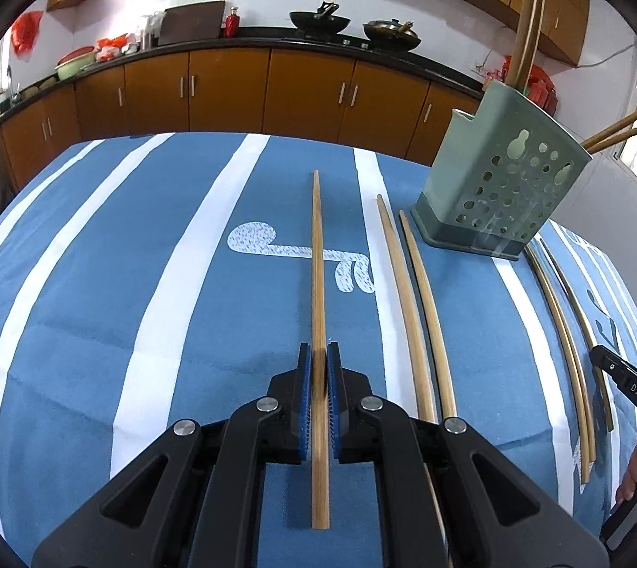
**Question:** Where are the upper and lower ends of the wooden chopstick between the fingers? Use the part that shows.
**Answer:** x=316, y=170 and x=321, y=529

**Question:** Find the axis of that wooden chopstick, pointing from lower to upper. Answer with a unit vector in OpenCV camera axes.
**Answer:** x=-0.01, y=-0.78, z=0.63

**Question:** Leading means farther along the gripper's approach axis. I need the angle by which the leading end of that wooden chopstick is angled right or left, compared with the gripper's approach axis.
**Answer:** 1 deg left

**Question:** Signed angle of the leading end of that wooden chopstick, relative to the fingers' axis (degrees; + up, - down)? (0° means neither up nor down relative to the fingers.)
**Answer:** 36

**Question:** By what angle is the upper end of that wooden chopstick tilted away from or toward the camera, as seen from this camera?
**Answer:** 40 deg away from the camera

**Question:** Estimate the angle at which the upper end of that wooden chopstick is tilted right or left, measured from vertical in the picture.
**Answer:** 1 deg left

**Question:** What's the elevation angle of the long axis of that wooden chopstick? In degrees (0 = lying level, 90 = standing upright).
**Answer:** 0 deg

